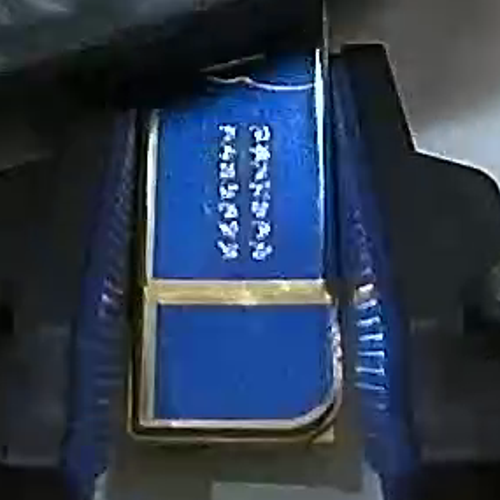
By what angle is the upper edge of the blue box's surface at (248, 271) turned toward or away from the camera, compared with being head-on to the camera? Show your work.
Normal (right, down, forward): [0.09, -0.26, -0.96]
Result: Away from the camera by 14 deg
